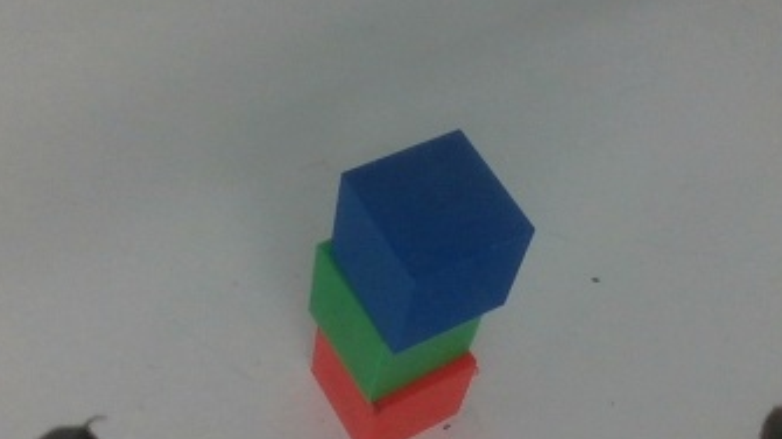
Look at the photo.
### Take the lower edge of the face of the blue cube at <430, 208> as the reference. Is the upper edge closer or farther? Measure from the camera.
farther

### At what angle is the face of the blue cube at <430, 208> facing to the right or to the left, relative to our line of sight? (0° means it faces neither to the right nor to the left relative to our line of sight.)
right by 10 deg

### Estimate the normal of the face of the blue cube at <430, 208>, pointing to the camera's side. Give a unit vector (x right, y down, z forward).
(0.12, -0.54, -0.83)

